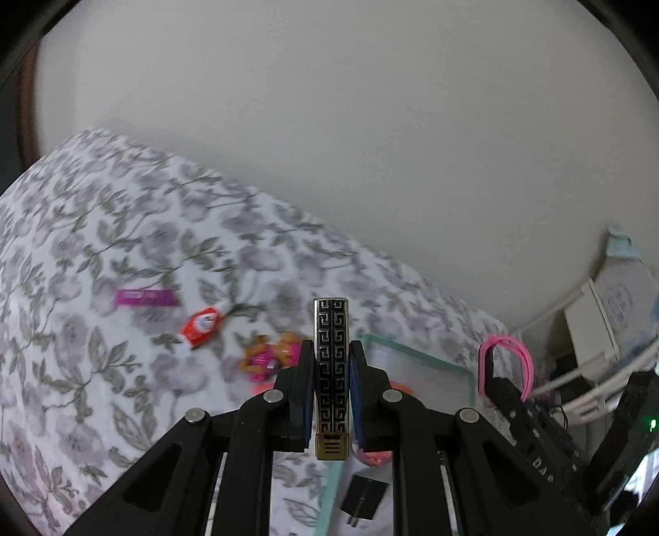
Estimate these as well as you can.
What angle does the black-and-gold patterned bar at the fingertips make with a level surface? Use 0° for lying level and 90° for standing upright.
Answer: 20 degrees
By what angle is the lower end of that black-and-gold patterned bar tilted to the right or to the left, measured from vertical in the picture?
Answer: 1 degree right
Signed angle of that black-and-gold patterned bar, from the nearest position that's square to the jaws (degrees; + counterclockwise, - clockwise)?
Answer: 1
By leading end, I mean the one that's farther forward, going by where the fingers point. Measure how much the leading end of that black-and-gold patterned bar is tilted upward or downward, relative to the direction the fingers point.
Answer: 62 degrees up
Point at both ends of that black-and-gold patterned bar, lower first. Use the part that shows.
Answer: (332, 461) and (330, 297)
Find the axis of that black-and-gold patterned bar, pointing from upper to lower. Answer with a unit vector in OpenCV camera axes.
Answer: [0.02, 0.96, -0.27]
